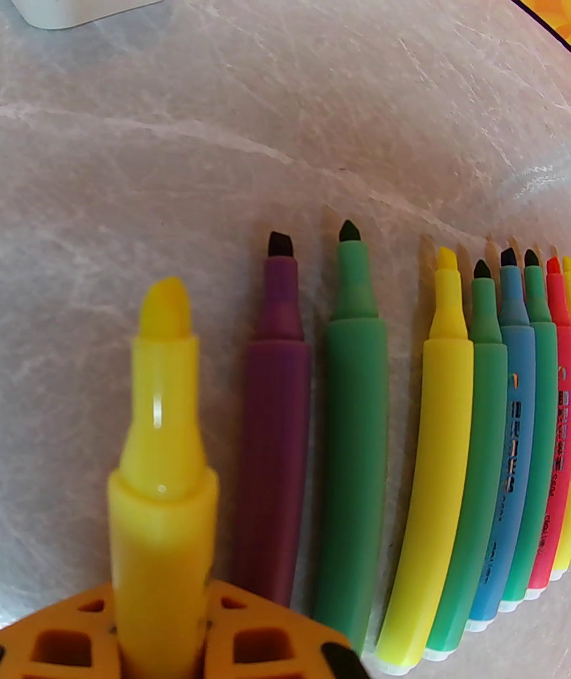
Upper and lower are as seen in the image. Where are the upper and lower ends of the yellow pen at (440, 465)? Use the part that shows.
(441, 247) and (389, 674)
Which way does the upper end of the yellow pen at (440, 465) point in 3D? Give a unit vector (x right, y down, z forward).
(0.05, -0.99, 0.16)
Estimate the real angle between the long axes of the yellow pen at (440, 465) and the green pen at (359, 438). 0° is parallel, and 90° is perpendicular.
5 degrees.
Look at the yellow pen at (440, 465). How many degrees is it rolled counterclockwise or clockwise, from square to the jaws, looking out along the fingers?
6 degrees CW.
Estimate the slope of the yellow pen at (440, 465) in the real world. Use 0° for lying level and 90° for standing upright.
2 degrees.
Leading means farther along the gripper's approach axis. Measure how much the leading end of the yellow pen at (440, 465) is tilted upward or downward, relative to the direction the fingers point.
58 degrees up.
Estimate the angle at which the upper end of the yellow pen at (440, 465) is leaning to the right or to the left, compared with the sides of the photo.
7 degrees right.
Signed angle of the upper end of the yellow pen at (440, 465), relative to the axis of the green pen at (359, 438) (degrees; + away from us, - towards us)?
3
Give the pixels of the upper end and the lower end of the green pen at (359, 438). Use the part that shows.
(345, 221) and (335, 651)
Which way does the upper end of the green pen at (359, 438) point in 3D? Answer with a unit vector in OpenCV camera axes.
(-0.03, -0.99, 0.13)
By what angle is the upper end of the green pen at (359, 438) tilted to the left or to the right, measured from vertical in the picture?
1 degree right.
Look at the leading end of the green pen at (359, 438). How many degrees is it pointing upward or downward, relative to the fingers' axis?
58 degrees up.
